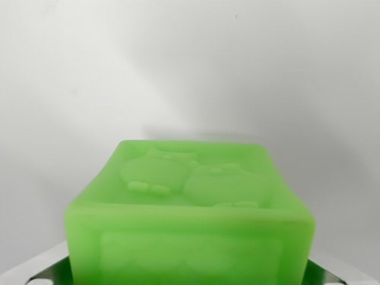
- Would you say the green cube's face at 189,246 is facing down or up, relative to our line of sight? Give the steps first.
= Normal (right, down, forward): [-0.01, 0.41, -0.91]
Result: down
